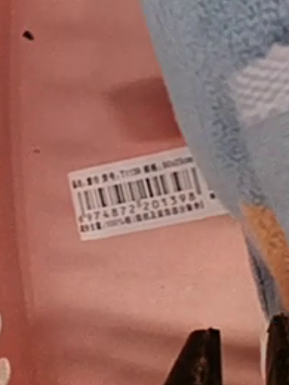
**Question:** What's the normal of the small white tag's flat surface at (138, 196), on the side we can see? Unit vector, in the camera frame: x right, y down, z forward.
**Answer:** [-0.19, 0.27, -0.95]

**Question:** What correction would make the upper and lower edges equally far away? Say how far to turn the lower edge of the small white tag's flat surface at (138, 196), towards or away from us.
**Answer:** turn it 16° towards us

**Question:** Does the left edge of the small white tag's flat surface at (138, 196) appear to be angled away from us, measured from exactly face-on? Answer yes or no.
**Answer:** yes

